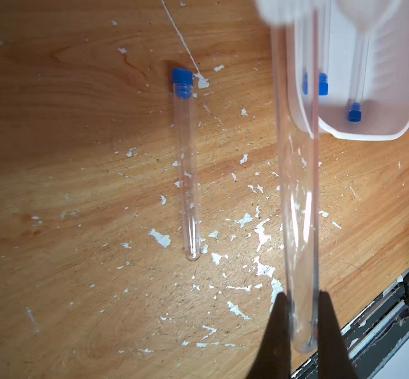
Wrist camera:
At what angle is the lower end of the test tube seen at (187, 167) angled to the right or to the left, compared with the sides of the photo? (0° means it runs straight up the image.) Right by 4°
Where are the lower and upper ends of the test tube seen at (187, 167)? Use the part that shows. (193, 260) and (180, 68)
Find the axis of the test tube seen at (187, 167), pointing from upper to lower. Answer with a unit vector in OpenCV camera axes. (0.06, 0.99, 0.14)
